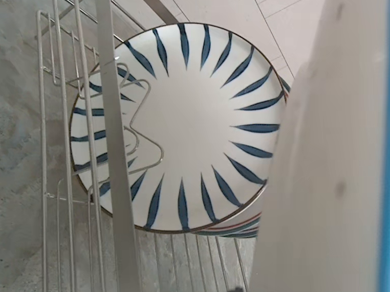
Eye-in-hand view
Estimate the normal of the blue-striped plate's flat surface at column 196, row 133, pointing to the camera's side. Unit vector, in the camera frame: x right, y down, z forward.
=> x=-0.12, y=-0.36, z=-0.93
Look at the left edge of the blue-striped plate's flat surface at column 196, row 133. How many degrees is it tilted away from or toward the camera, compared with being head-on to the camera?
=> Away from the camera by 7°.
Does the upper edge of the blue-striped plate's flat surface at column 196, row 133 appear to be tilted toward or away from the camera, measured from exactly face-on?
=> Away from the camera.
